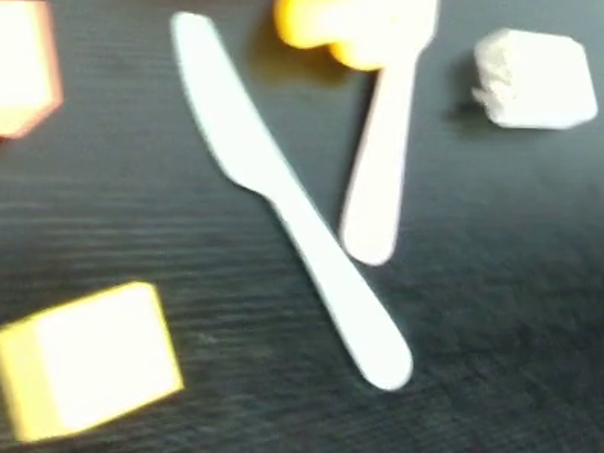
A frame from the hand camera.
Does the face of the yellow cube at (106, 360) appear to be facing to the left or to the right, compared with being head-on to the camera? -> to the right
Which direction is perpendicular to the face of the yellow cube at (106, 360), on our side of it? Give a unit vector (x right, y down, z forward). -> (0.56, -0.20, -0.81)
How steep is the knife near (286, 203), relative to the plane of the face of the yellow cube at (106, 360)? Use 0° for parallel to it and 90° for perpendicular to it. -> 6°
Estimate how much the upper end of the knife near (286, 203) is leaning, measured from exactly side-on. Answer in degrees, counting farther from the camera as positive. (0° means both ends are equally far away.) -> -1
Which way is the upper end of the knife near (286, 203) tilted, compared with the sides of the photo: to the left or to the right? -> to the left
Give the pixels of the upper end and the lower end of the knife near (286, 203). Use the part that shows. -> (165, 20) and (404, 384)
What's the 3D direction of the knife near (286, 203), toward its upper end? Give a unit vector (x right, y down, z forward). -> (-0.55, -0.84, -0.04)
